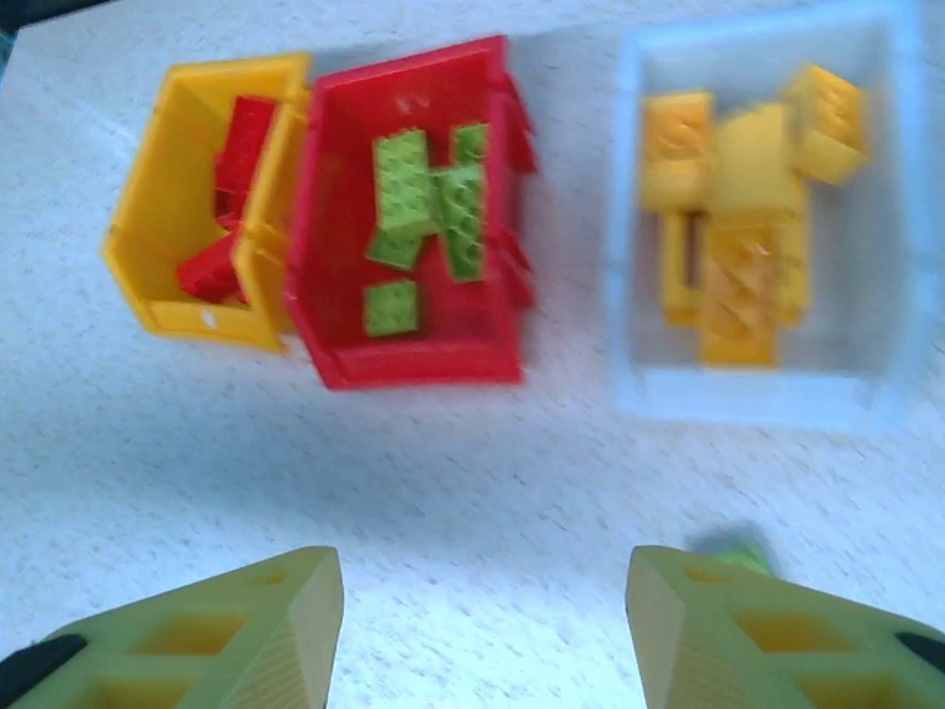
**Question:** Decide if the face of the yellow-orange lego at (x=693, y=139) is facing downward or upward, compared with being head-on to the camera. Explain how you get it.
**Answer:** Normal (right, down, forward): [-0.27, -0.32, -0.91]
Result: Up

